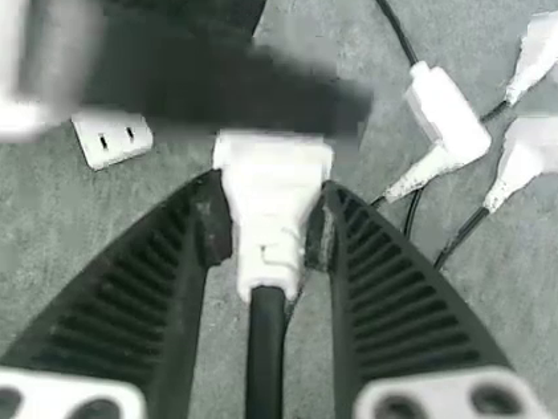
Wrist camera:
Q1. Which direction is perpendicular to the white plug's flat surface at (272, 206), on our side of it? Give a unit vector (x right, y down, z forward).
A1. (0.10, -0.51, -0.85)

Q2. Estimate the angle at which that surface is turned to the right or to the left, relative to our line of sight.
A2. 6 degrees right

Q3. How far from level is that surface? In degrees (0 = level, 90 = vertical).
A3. 38 degrees

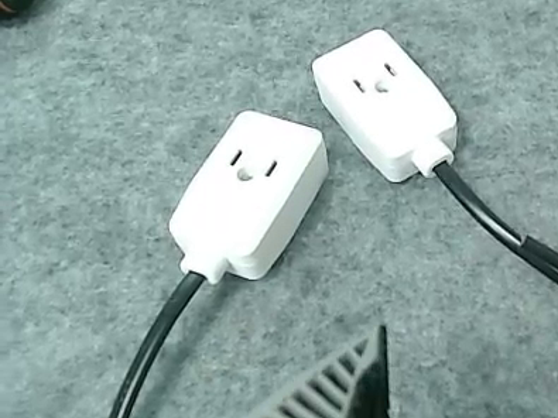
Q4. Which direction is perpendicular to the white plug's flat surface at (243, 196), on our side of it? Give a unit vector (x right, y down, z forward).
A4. (-0.23, -0.45, -0.87)

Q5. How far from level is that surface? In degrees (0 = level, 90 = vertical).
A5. 3 degrees

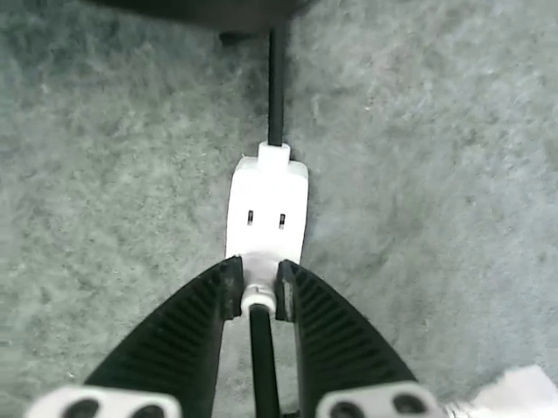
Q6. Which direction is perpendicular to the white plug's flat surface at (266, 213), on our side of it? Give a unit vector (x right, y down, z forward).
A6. (0.02, 0.07, -1.00)

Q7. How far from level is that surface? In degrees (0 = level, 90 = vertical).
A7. 23 degrees

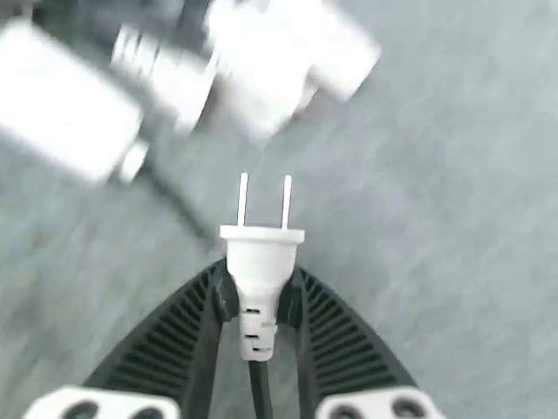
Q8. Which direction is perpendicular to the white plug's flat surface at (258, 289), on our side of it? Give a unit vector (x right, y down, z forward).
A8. (0.04, 0.26, -0.96)

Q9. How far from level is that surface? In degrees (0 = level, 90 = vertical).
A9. 36 degrees

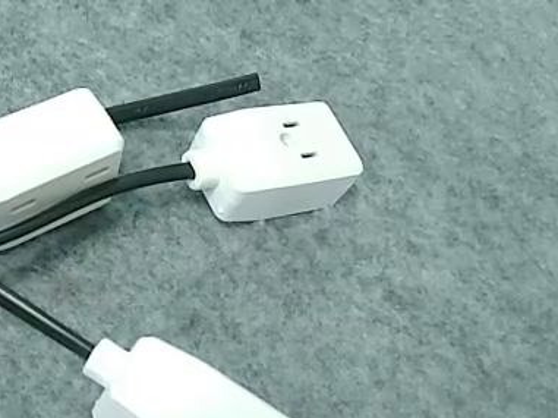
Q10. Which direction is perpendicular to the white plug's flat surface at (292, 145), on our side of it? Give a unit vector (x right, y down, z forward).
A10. (0.47, -0.51, -0.72)

